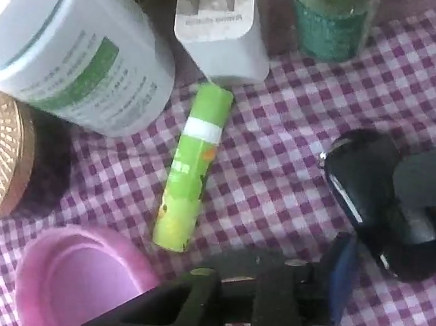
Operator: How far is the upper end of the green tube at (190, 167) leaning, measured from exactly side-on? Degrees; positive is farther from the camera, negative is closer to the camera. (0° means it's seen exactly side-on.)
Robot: 0
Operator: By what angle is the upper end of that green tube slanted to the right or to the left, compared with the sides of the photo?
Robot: 16° right
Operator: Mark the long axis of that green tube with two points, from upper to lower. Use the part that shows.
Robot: (217, 85) and (169, 250)
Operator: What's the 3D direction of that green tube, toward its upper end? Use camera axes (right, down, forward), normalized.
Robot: [0.29, -0.96, 0.03]
